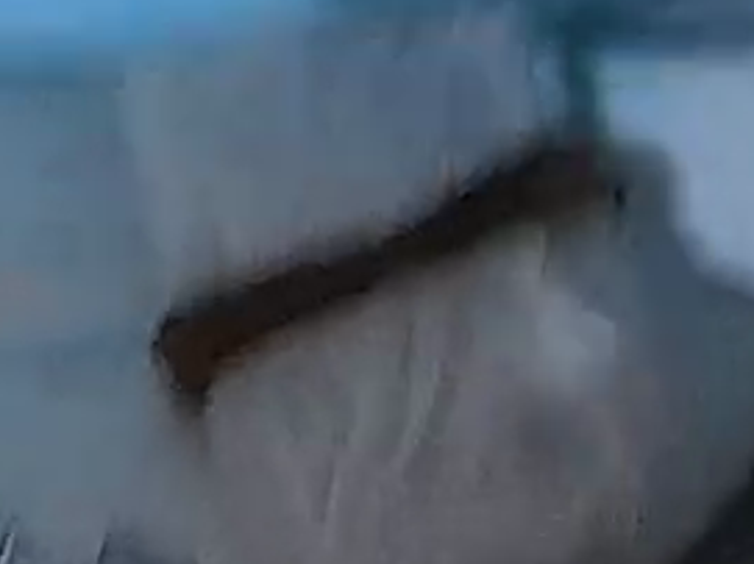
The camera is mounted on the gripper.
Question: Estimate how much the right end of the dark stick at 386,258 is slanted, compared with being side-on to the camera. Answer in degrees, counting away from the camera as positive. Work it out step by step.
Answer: Ends: right 617,151; left 150,352
Axis, left to right (right, down, forward): (0.91, -0.41, 0.12)
Result: 8

